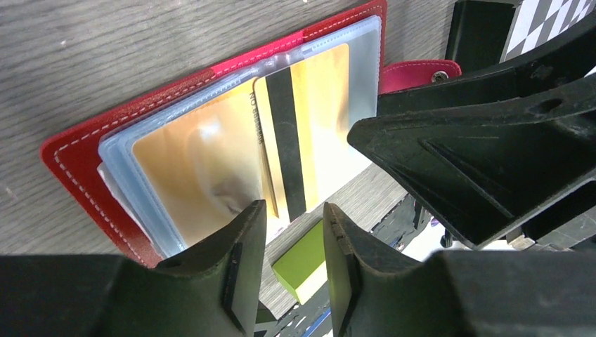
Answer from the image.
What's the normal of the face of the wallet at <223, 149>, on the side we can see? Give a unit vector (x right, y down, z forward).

[0.68, 0.39, -0.62]

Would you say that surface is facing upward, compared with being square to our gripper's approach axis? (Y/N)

Y

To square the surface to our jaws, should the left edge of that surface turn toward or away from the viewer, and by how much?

Turn it 43 degrees away from the viewer.

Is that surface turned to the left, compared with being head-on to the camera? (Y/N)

N

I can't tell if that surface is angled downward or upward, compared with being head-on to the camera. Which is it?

Downward.

